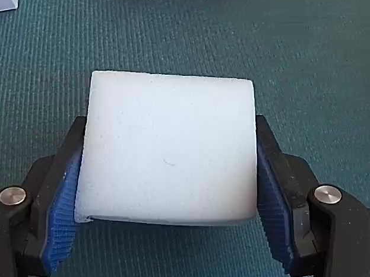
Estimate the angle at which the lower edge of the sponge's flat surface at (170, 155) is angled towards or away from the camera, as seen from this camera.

15 degrees towards

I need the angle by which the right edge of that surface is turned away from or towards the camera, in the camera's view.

3 degrees away

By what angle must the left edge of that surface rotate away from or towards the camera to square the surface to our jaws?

turn it 2 degrees away from the camera

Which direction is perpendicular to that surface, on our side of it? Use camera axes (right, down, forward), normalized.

[0.09, -0.31, -0.95]

